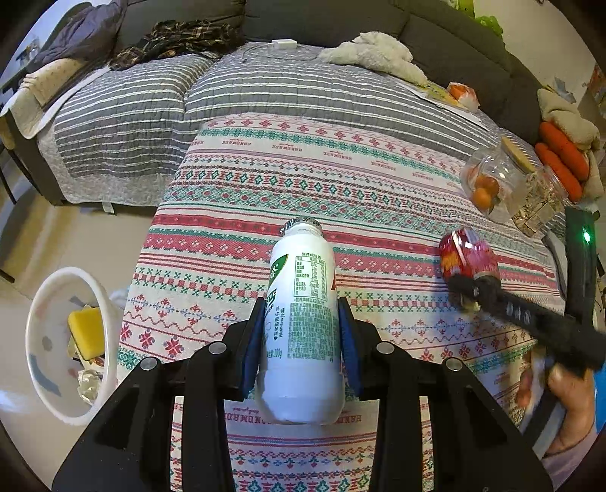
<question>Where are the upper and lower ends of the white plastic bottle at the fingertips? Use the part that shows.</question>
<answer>(302, 217) and (299, 424)</answer>
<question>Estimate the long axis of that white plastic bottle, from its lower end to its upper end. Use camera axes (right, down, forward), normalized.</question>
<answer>(0.01, -0.75, 0.66)</answer>
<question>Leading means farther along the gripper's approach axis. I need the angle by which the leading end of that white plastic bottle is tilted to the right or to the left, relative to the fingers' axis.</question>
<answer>to the right by 1°</answer>
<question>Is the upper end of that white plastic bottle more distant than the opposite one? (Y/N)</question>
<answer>Y</answer>
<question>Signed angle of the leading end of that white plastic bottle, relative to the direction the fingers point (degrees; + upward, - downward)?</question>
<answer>34</answer>
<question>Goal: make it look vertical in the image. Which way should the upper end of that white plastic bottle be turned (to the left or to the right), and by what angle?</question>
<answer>turn it to the left by 1°</answer>
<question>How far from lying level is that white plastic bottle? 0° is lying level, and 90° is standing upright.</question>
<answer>10°</answer>
